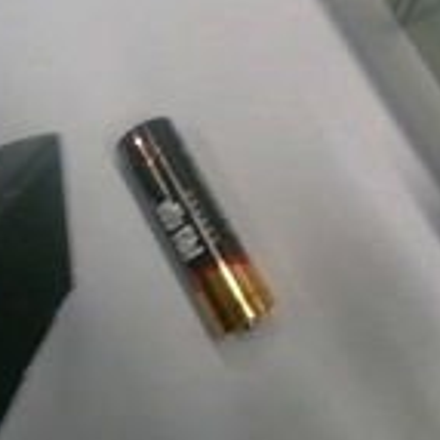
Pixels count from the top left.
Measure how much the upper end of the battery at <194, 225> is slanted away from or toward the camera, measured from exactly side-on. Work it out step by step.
Ends: upper <142, 123>; lower <248, 328>
Axis, lower to upper (right, down, forward): (-0.46, -0.88, 0.14)
Result: 9 deg away from the camera.
